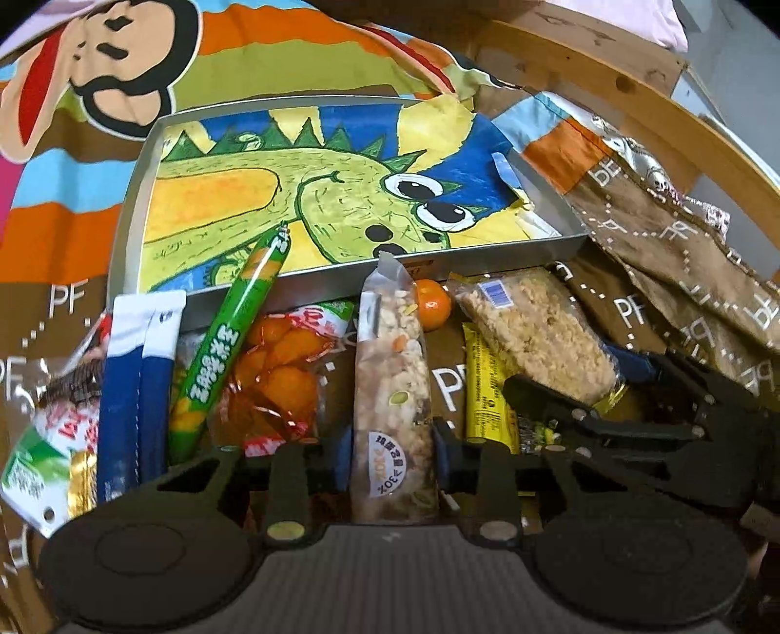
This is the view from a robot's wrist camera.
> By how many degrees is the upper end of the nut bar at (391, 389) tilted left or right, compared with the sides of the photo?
left by 1 degree
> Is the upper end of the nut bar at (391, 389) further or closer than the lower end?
further
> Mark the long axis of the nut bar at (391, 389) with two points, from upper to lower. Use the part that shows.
(390, 253) and (393, 525)
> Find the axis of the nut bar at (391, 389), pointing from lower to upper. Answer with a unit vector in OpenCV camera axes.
(0.00, -0.73, 0.69)
